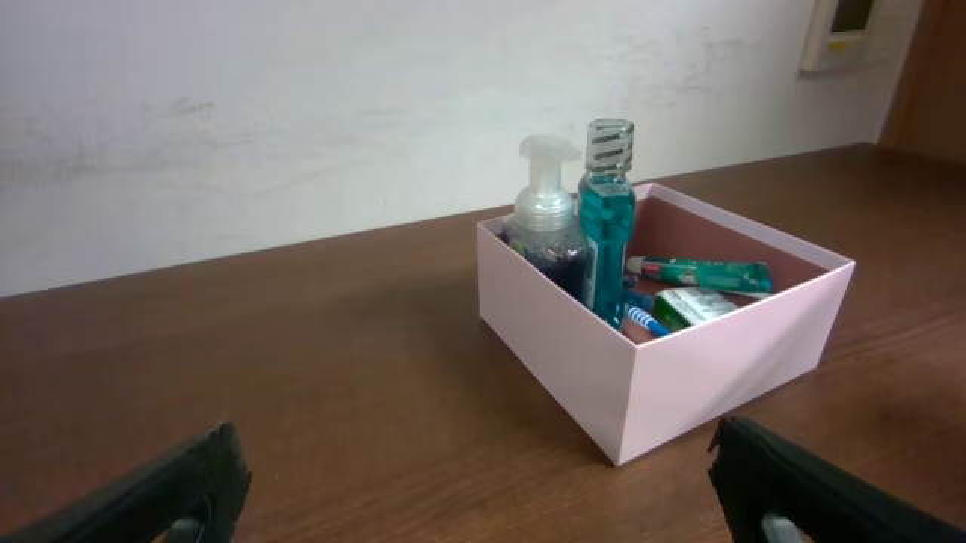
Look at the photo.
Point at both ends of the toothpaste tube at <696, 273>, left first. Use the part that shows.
<626, 264> and <773, 283>
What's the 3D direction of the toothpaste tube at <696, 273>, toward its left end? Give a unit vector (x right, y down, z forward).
[-0.50, -0.11, 0.86]
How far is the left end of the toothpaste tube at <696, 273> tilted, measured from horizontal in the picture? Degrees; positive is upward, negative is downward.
7
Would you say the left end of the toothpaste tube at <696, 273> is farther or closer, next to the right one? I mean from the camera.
Farther
